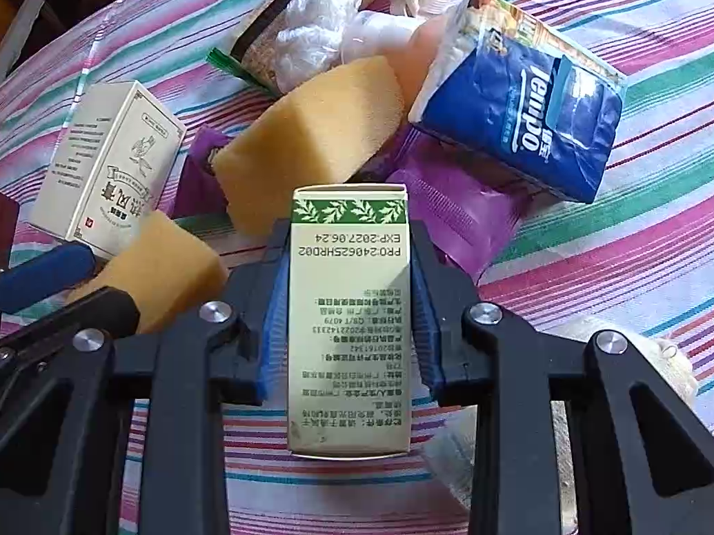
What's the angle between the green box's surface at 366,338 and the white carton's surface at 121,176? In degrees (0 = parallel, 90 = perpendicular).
71°
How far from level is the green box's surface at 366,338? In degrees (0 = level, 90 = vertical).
18°
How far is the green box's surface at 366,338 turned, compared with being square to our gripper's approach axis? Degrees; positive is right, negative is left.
-5
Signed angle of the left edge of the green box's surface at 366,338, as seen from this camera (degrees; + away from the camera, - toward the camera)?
1
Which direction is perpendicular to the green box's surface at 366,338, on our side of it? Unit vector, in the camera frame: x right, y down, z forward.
(-0.04, -0.15, -0.99)
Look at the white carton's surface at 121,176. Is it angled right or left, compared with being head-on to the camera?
Right
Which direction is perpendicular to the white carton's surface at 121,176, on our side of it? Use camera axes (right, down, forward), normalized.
(0.92, 0.12, -0.38)
